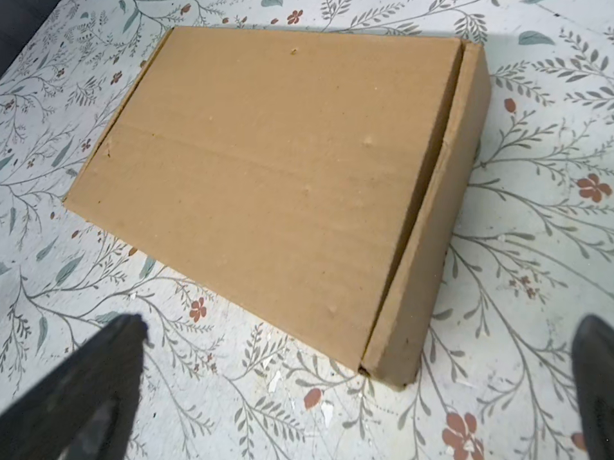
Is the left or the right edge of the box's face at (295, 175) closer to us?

the right edge

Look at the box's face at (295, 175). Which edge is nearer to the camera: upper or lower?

the lower edge

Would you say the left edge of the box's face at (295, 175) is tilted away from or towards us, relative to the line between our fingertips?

away from us

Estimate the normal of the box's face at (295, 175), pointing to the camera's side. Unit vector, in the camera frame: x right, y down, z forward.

[-0.51, -0.29, -0.81]

